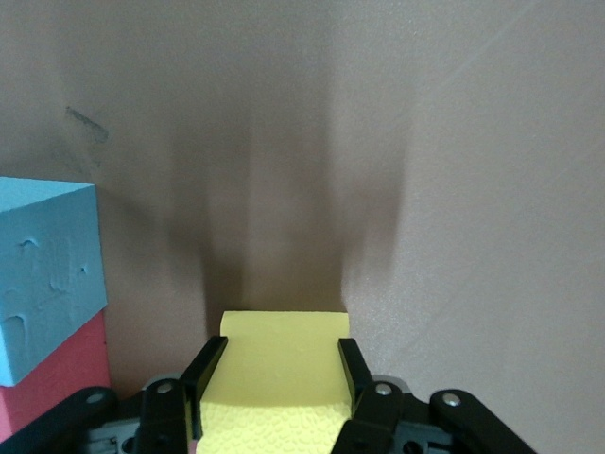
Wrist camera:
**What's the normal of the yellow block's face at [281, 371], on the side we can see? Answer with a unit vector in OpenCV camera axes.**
[0.03, -0.93, -0.35]

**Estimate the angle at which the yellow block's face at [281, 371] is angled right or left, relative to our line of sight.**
0°

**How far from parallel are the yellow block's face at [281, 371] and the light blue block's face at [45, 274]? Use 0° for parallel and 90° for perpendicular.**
89°

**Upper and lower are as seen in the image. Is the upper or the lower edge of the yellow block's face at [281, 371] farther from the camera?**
The upper edge

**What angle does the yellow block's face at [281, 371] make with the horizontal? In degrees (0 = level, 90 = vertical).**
86°

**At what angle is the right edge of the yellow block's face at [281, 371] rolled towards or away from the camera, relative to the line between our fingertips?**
Away from the camera by 3°

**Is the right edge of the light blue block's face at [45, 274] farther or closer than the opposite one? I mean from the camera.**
Farther

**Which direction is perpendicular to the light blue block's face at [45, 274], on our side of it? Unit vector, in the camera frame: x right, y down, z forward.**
[1.00, 0.06, -0.03]

